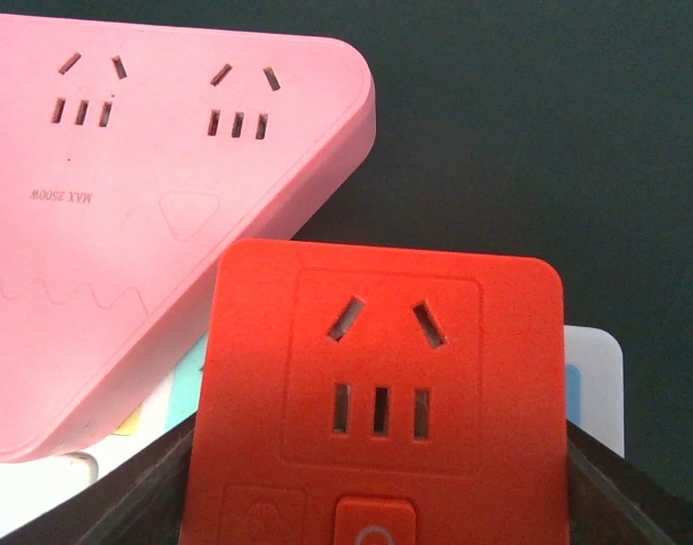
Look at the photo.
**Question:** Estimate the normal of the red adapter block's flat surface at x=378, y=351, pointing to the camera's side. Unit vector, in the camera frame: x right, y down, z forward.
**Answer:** (-0.02, -0.23, -0.97)

